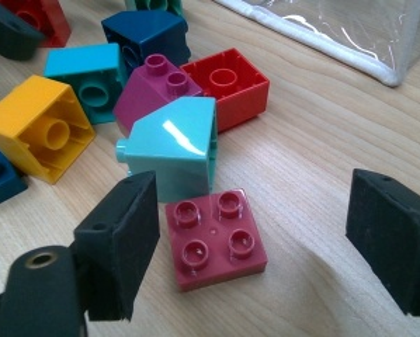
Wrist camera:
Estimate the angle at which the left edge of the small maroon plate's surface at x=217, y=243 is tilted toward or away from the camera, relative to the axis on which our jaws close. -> 0 degrees
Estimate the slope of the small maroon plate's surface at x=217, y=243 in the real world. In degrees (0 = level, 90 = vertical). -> 2 degrees
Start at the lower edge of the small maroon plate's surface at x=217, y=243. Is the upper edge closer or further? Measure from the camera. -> Further
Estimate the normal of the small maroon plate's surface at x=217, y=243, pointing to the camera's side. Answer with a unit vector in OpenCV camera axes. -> [-0.05, -0.55, -0.83]
